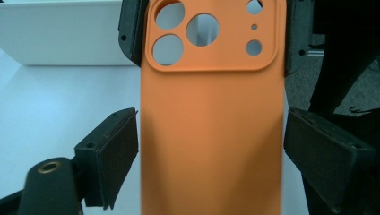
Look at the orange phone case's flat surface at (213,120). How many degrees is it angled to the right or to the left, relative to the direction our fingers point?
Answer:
To the left by 8°.
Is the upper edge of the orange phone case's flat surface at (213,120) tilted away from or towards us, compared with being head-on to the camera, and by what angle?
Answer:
Towards us by 6°.
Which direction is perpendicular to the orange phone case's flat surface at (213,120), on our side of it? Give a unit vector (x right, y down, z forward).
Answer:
(-0.13, 0.04, -0.99)
